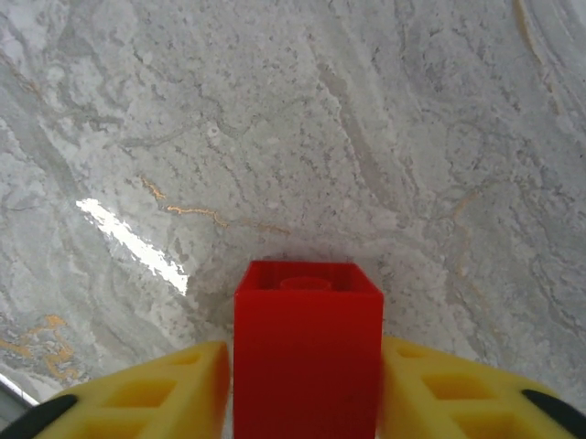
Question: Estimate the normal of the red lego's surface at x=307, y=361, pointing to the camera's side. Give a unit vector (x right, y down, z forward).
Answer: x=0.04, y=0.07, z=-1.00

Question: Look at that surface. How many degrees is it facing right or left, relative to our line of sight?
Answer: right by 5°

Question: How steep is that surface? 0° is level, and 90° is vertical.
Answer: 2°

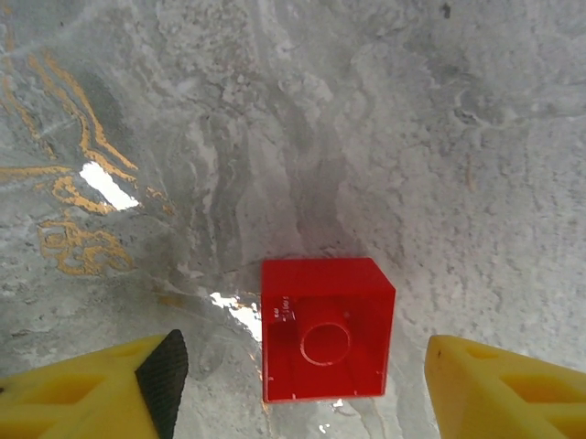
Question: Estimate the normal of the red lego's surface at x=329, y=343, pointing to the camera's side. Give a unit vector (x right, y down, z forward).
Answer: x=0.11, y=0.25, z=-0.96

